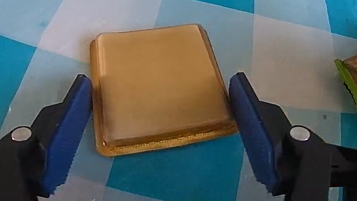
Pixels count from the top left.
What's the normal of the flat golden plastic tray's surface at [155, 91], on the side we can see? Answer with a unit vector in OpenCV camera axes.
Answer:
[0.05, -0.38, -0.92]
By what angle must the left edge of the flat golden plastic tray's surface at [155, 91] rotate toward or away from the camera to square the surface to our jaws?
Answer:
Turn it 1 deg toward the camera
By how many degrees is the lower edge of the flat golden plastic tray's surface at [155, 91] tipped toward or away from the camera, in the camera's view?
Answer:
24 deg toward
